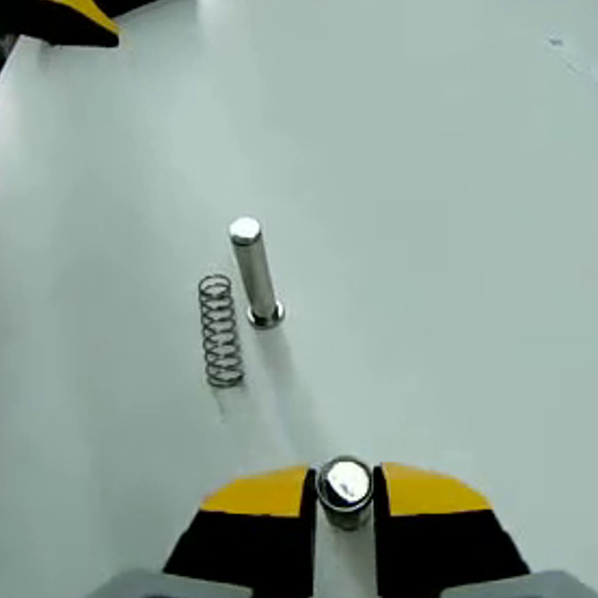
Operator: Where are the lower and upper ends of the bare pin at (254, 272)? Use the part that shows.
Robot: (269, 327) and (241, 217)
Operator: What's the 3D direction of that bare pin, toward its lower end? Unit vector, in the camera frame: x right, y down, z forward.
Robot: [0.08, 0.55, 0.83]
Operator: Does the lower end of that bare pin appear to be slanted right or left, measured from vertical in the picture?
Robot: Right.
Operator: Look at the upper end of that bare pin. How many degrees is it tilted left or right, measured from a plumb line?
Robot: 0 degrees.
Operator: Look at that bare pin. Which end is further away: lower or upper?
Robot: The lower end.
